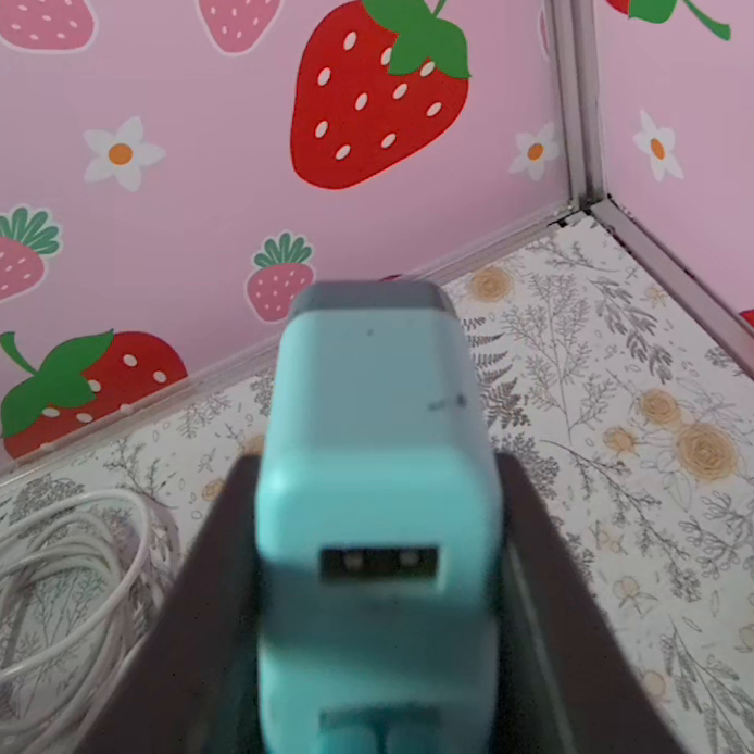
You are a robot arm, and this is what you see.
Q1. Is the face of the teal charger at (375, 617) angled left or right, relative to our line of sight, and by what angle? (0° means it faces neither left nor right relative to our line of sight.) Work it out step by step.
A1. Normal (right, down, forward): (0.02, 0.50, -0.87)
Result: 1 deg right.

